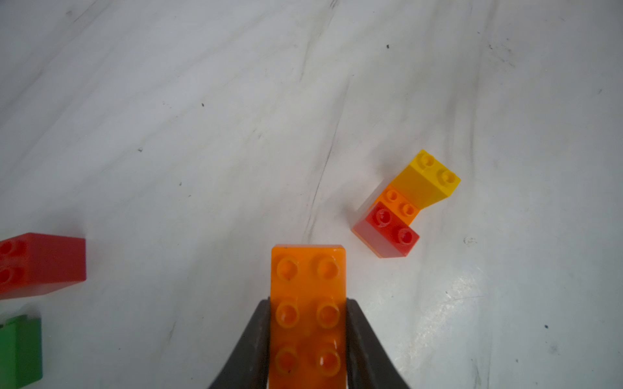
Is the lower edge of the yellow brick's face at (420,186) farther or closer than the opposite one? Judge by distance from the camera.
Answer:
farther
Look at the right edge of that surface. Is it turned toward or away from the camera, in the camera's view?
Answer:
toward
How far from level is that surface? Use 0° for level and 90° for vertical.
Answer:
79 degrees
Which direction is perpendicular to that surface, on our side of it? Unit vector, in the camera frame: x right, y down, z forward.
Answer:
(-0.65, 0.65, -0.40)
